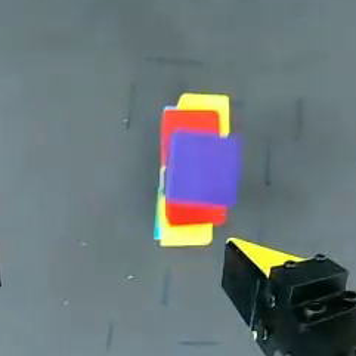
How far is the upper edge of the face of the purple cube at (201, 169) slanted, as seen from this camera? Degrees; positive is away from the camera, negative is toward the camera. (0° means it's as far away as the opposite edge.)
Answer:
2
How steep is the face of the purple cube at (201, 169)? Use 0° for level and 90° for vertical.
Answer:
3 degrees.
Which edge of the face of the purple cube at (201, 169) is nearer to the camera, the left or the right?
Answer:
Left.
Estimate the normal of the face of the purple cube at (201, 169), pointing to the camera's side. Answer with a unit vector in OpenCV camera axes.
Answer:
[0.11, 0.00, -0.99]
